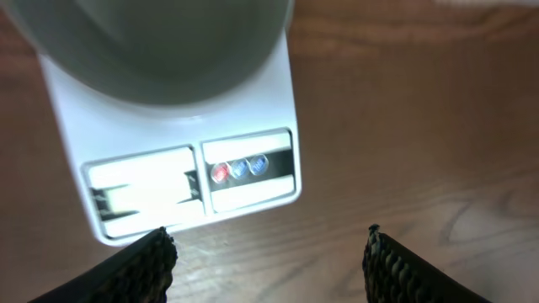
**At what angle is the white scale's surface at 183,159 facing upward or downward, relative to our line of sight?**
14 deg down.

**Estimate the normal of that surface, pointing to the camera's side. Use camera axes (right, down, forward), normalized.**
x=0.33, y=0.21, z=-0.92

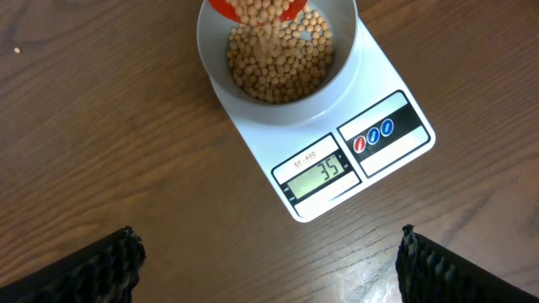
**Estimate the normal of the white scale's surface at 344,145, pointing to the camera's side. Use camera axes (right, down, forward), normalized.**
x=-0.09, y=0.05, z=-0.99

